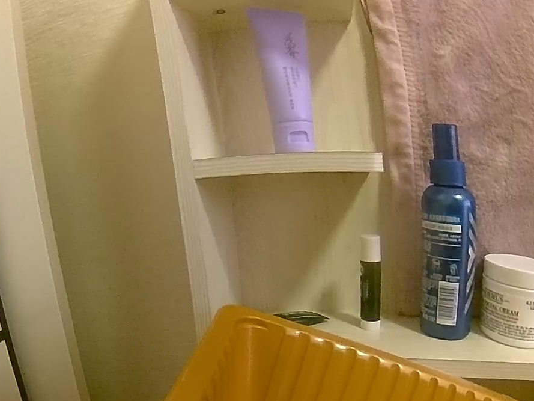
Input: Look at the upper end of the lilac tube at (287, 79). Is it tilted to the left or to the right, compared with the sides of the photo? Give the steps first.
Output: Ends: upper (274, 7); lower (296, 152)
Result: to the left
